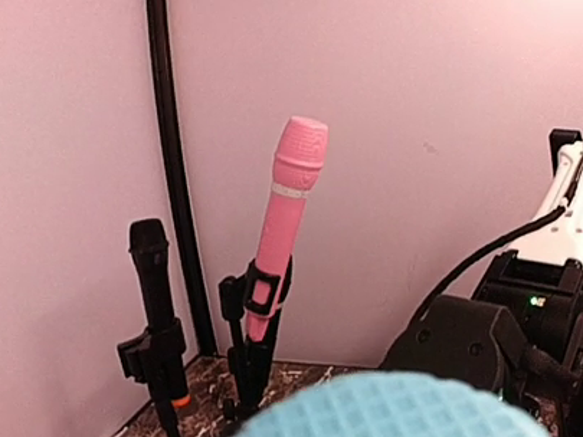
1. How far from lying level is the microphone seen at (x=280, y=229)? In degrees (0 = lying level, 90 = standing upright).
68 degrees
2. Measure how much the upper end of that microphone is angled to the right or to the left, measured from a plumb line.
to the right by 19 degrees
